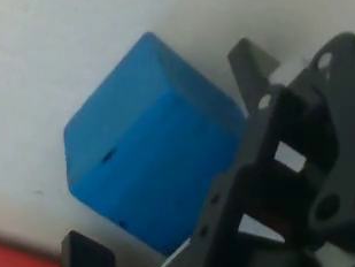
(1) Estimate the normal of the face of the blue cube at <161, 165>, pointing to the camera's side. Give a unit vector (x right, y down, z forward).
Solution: x=0.11, y=0.47, z=-0.87
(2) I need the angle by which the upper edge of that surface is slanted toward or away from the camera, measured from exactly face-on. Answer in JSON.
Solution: {"direction": "toward", "degrees": 31}
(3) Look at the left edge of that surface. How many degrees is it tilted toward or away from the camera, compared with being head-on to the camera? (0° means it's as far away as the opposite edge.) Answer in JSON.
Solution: {"direction": "toward", "degrees": 6}
